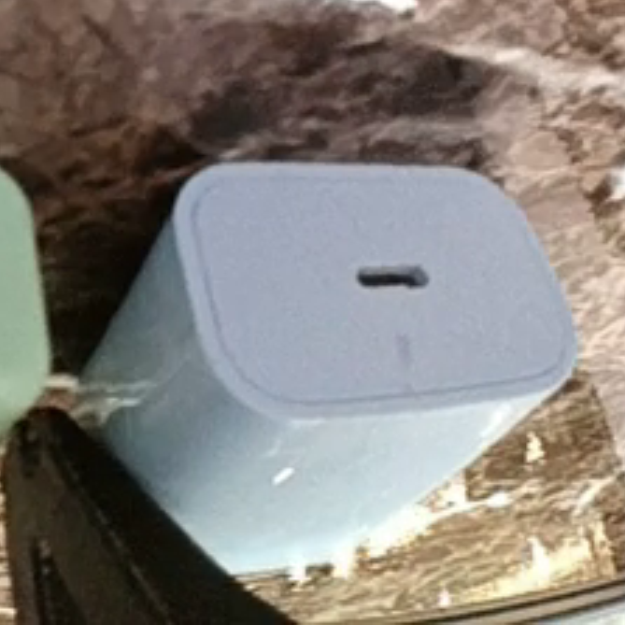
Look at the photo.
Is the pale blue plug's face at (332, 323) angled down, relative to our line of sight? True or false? False
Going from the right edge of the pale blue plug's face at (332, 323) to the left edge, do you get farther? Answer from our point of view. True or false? False
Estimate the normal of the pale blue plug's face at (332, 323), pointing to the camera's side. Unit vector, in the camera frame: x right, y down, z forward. (0.52, -0.41, -0.75)
